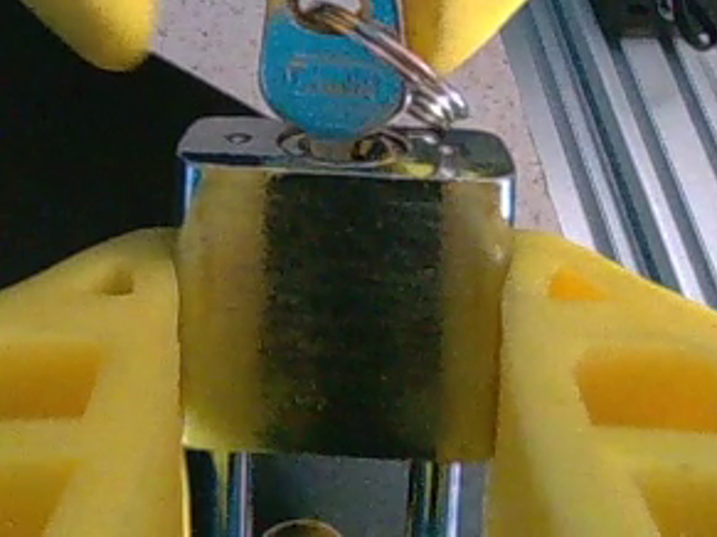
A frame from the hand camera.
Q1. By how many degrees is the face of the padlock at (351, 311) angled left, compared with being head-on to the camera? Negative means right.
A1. 0

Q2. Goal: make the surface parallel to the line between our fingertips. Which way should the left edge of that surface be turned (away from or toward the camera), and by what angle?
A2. turn it toward the camera by 1°

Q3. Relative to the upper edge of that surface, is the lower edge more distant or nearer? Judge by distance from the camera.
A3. more distant

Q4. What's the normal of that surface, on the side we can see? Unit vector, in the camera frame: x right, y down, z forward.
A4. (0.00, 0.35, -0.93)

